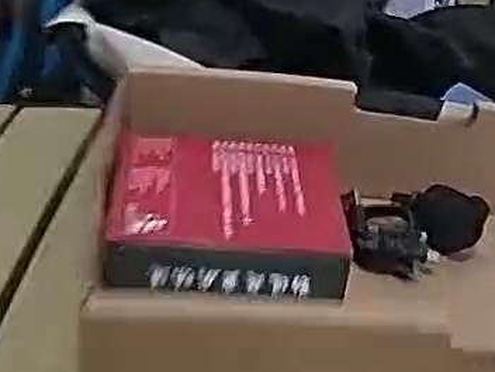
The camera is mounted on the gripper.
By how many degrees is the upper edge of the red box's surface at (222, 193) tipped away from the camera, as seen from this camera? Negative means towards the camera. 60
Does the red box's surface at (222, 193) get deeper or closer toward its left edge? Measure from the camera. Closer.
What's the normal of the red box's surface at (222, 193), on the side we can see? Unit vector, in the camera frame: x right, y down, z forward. (0.13, -0.86, -0.49)
